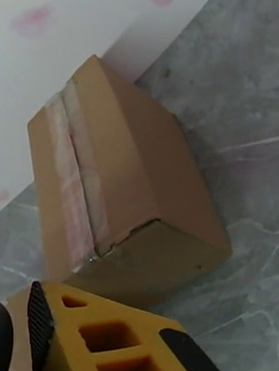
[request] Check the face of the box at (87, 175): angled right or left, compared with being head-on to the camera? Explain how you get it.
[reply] Normal (right, down, forward): (-0.60, -0.33, -0.73)
Result: Left.
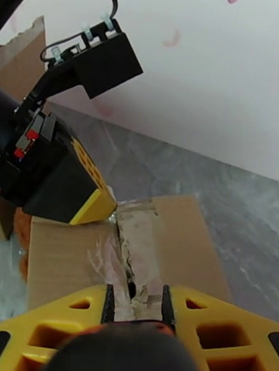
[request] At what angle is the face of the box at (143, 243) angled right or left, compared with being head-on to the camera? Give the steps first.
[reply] Normal (right, down, forward): (-0.02, -0.72, -0.69)
Result: 1° left.
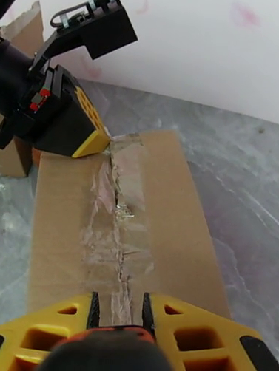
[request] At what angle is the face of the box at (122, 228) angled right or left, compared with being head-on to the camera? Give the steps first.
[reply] Normal (right, down, forward): (-0.05, -0.65, -0.76)
Result: 6° left.
